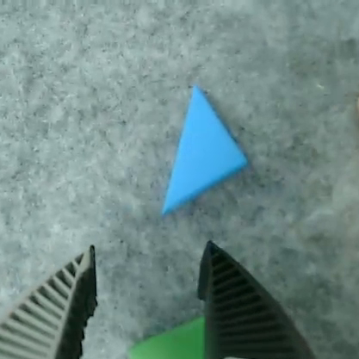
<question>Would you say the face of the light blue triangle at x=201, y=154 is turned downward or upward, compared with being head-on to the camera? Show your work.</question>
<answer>Normal (right, down, forward): (-0.02, -0.33, -0.94)
Result: up</answer>
